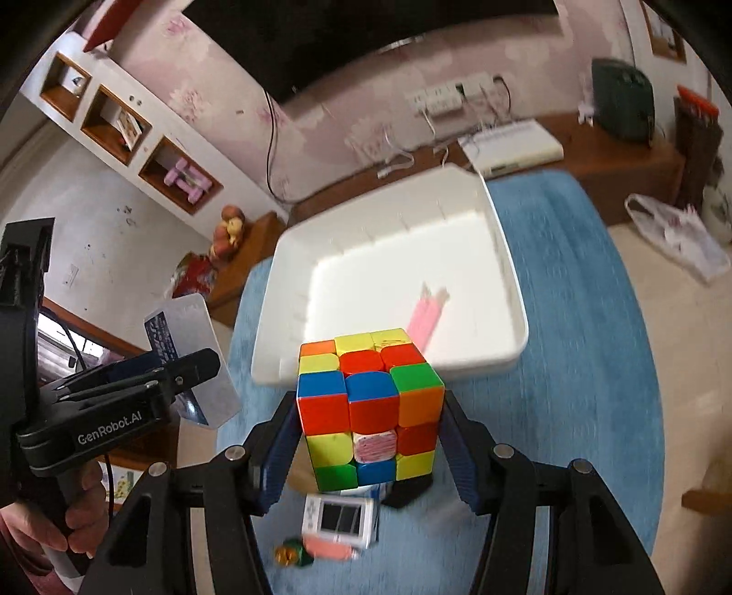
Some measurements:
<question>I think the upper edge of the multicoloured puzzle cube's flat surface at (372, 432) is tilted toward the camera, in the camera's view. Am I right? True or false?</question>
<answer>true</answer>
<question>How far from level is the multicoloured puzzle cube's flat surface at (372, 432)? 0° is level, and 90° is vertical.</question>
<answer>55 degrees</answer>
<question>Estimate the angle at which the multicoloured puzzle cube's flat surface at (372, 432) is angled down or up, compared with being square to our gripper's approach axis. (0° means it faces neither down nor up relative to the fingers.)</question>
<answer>3 degrees down</answer>
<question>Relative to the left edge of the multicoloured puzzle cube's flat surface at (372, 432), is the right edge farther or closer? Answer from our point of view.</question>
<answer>farther</answer>
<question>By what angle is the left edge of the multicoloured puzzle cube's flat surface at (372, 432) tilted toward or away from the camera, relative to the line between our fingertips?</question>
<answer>7 degrees toward</answer>
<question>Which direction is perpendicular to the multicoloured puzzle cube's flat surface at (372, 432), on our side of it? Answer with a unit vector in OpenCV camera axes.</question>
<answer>(0.11, 0.22, -0.97)</answer>
